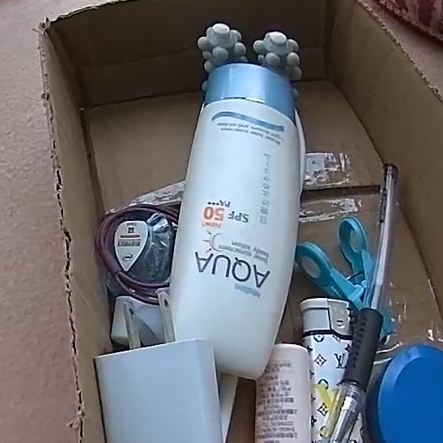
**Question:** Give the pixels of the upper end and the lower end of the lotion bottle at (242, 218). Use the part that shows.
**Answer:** (248, 63) and (217, 372)

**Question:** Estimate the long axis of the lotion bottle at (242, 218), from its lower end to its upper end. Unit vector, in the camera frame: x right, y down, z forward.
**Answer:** [0.14, -0.83, 0.53]

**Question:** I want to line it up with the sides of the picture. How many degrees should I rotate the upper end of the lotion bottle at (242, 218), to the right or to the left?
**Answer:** turn it left by 6°

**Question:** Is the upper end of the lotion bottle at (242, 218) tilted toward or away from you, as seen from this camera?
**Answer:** away

